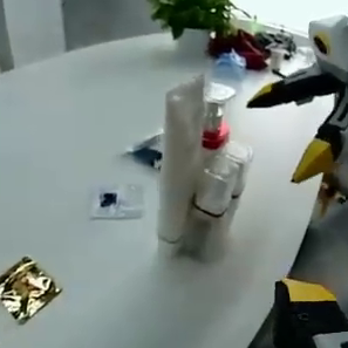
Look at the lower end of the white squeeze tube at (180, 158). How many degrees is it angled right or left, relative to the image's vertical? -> 6° left
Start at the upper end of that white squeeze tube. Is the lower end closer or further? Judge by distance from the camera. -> further
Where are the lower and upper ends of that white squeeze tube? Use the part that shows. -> (168, 243) and (187, 73)
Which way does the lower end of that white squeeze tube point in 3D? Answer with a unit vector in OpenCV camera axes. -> (-0.08, 0.79, 0.61)
